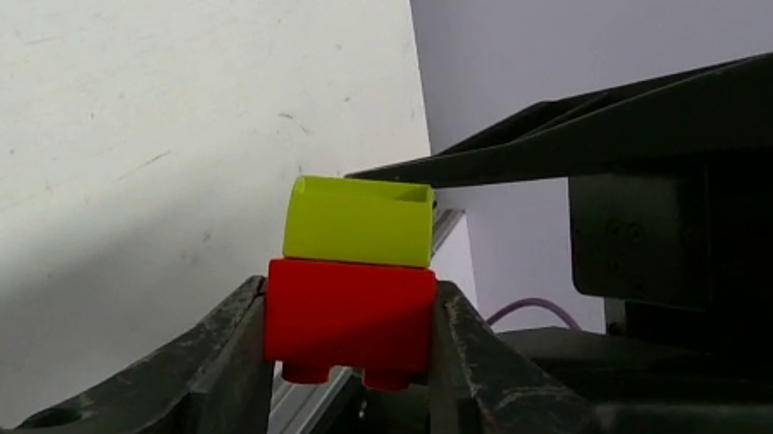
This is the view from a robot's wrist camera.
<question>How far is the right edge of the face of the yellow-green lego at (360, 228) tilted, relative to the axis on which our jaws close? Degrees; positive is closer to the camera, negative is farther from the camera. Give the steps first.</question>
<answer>Normal (right, down, forward): x=0.03, y=-0.32, z=-0.95
Line between the fingertips: x=1.00, y=0.00, z=0.00
Result: -1</answer>
